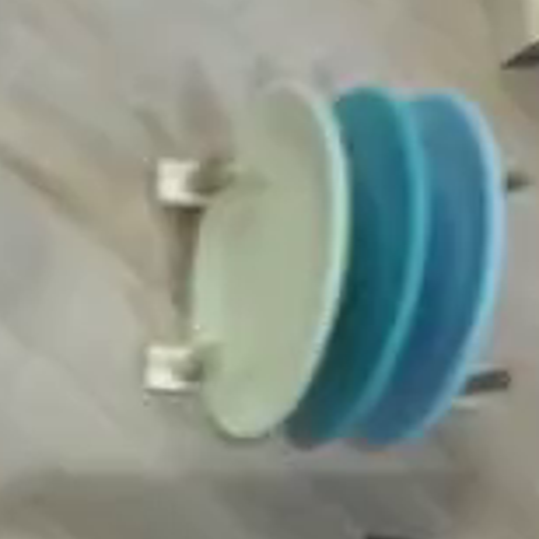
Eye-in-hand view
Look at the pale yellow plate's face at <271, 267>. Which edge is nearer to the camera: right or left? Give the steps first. Normal (right, down, forward): x=-0.93, y=-0.11, z=-0.34
Result: right
